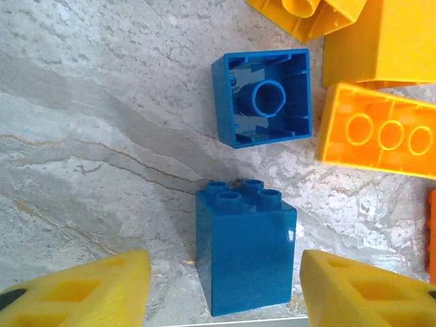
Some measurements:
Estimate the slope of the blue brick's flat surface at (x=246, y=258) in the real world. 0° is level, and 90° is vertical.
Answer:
3°
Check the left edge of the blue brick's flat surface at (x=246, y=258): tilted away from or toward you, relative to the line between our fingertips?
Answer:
Toward
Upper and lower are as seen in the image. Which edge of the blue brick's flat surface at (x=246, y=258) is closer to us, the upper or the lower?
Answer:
Upper
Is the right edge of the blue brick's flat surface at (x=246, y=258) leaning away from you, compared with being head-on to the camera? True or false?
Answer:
True
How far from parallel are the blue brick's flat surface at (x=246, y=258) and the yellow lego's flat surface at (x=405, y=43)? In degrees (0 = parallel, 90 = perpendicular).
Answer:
2°
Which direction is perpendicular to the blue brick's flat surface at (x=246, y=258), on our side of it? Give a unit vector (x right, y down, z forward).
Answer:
(0.20, 0.19, -0.96)
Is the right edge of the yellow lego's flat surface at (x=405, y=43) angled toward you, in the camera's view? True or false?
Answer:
False
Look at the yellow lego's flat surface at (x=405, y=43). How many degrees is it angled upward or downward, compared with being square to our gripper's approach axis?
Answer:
14° up
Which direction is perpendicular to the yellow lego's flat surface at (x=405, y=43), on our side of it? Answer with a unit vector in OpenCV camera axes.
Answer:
(0.24, 0.18, -0.95)
